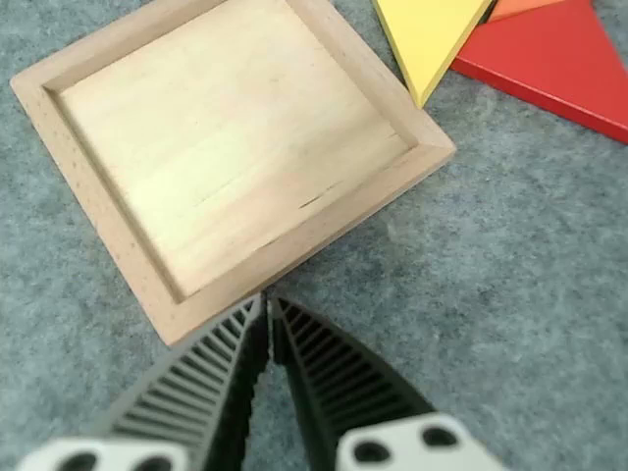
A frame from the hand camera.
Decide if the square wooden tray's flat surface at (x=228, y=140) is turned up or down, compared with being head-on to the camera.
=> Up
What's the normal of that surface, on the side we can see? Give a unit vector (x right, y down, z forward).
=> (-0.01, -0.26, -0.97)
